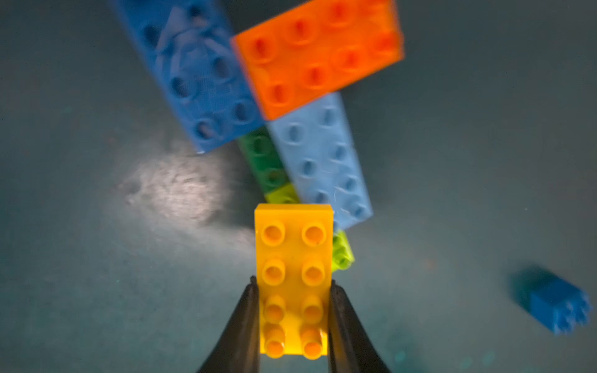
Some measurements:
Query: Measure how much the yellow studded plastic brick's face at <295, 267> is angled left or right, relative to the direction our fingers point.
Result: 0 deg
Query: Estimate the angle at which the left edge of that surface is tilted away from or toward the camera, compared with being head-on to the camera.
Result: 0 deg
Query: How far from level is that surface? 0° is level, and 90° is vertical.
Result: 14 deg
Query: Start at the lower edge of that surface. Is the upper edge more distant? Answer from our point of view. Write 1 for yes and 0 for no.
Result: 0
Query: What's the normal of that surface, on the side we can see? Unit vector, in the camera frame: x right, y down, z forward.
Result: x=0.01, y=0.14, z=-0.99
